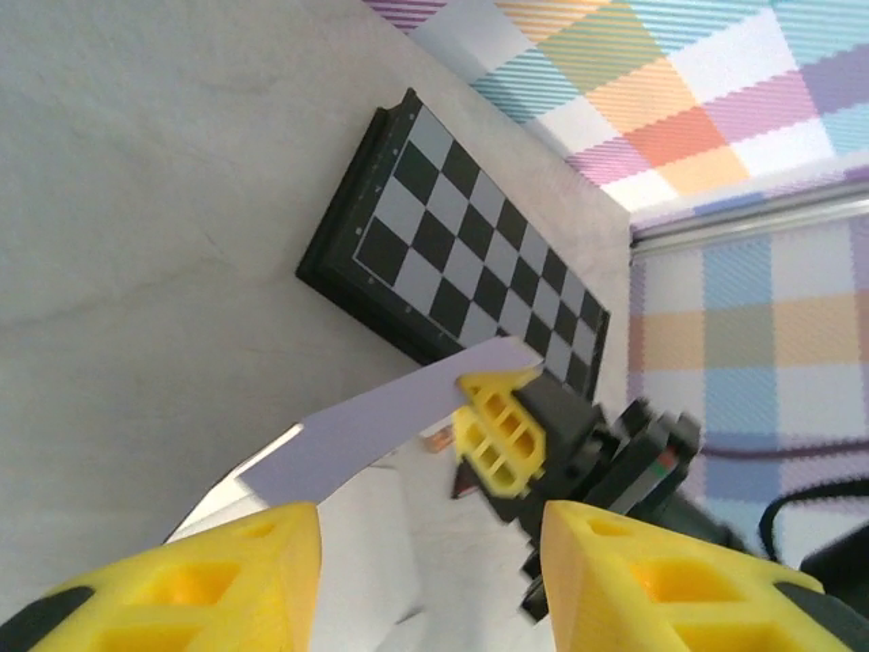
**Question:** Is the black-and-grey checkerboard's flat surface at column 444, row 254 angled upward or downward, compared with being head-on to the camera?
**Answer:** Upward

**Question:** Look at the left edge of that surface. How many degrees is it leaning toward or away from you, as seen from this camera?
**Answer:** Toward me by 47 degrees

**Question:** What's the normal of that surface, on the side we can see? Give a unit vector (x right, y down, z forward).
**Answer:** (0.70, -0.10, -0.70)

